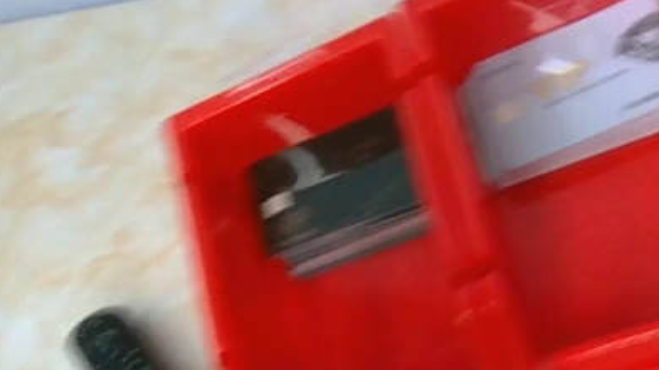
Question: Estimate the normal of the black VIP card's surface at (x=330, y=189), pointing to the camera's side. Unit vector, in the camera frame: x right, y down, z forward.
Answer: [-0.34, -0.28, -0.90]

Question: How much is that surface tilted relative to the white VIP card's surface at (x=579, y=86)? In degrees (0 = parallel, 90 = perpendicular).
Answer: 5 degrees

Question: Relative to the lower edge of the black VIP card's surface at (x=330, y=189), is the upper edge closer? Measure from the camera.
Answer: no

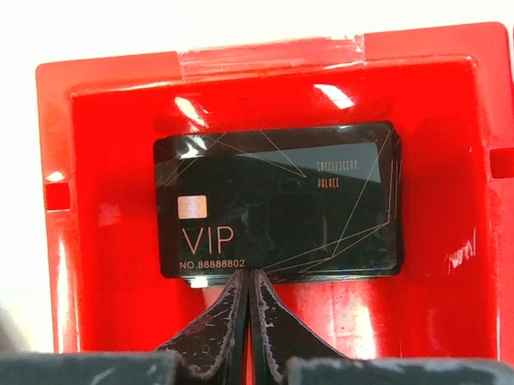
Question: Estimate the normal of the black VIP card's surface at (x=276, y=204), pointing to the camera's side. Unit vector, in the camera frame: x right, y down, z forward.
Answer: [-0.07, -0.01, -1.00]

